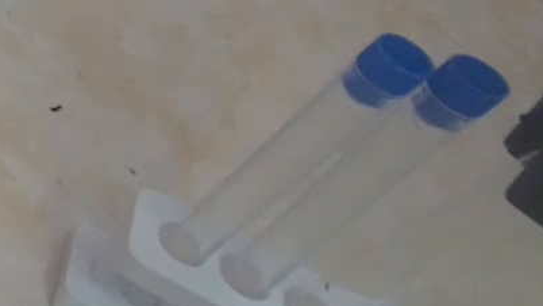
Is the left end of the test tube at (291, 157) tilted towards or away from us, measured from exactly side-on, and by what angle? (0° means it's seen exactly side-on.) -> 44 degrees away.
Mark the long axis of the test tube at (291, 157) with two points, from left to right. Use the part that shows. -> (176, 259) and (417, 46)
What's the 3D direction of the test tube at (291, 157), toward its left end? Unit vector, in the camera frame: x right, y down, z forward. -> (-0.50, 0.53, 0.69)
